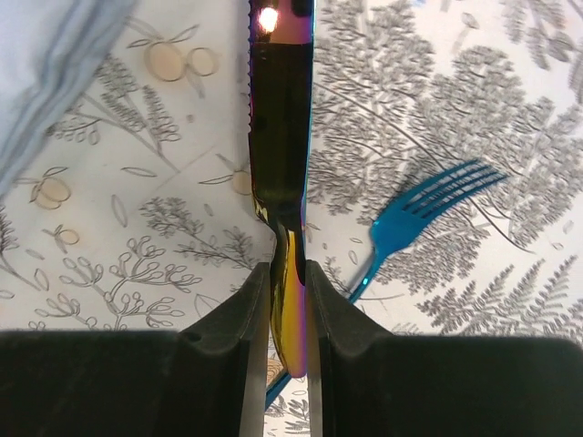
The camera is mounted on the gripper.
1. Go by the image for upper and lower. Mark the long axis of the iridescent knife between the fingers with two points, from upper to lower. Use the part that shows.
(275, 0) and (291, 377)
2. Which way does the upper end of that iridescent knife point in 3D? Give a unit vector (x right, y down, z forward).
[-0.03, -0.87, -0.49]
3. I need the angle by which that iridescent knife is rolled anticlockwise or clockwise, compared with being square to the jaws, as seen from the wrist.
anticlockwise by 1°
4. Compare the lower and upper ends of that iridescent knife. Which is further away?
lower
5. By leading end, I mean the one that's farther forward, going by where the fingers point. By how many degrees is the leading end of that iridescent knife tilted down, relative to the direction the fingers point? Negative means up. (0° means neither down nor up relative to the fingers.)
-70
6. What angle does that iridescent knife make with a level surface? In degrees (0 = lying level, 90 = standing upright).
5°
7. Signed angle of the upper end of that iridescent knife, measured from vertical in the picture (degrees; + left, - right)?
2
